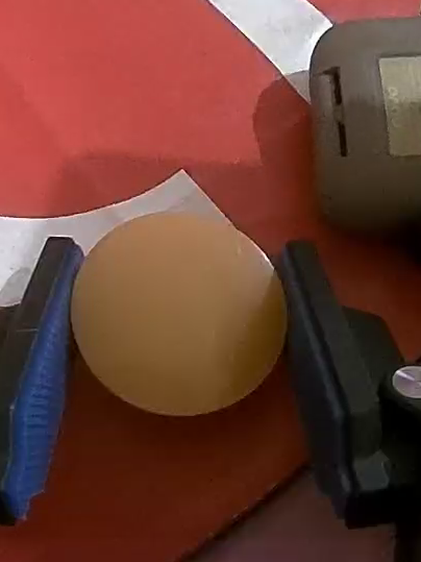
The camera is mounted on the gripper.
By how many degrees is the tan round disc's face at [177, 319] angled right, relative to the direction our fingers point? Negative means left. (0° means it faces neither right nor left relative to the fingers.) 1
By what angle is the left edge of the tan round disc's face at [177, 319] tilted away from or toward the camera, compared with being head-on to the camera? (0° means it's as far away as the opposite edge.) Toward by 2°
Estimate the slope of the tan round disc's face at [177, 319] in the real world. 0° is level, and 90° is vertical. 4°
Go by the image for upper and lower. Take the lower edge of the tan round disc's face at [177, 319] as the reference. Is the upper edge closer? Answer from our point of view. No
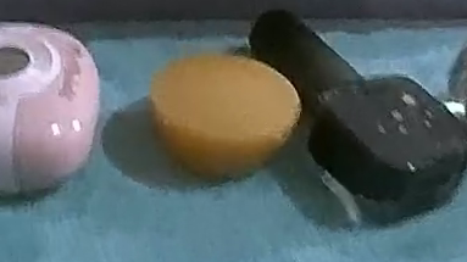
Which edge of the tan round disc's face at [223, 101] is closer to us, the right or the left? Left
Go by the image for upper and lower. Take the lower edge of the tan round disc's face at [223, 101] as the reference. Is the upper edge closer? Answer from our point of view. No
